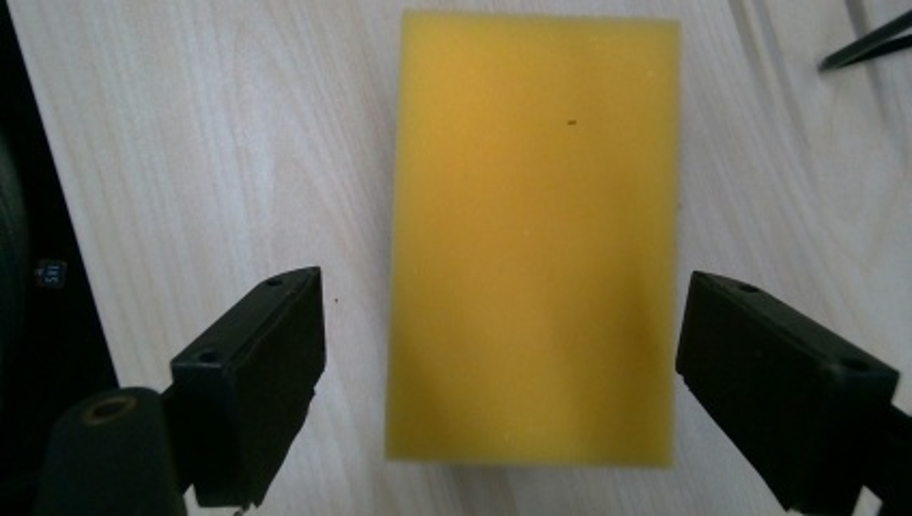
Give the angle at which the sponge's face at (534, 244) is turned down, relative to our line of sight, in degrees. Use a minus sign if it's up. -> 0
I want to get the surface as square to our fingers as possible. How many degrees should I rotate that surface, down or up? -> Turn it 17° down.
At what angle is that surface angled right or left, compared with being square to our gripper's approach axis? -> 0°.
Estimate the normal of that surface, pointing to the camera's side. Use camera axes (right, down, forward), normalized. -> [0.01, 0.02, -1.00]
